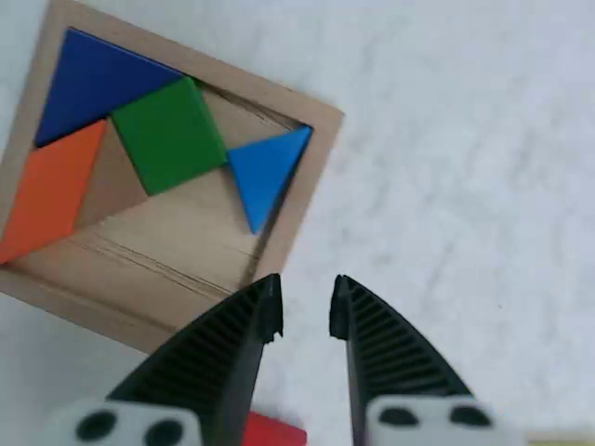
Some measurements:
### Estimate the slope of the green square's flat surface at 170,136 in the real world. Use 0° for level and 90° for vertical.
2°

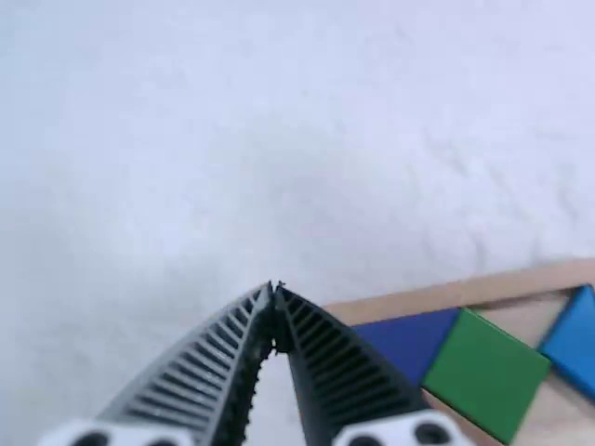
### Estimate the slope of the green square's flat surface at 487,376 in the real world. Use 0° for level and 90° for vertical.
4°

